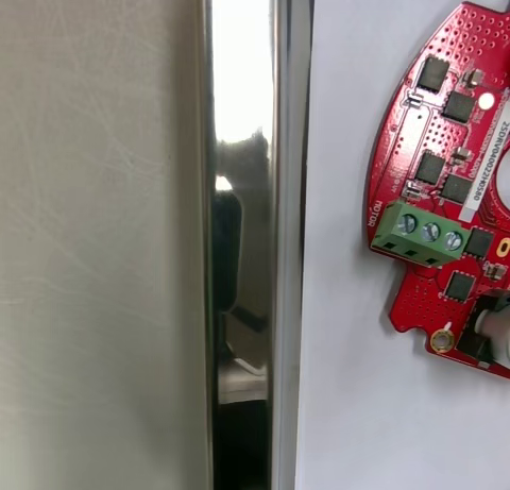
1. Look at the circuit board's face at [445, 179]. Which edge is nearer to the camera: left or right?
left
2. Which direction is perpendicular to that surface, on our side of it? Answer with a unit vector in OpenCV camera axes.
[0.11, 0.04, -0.99]
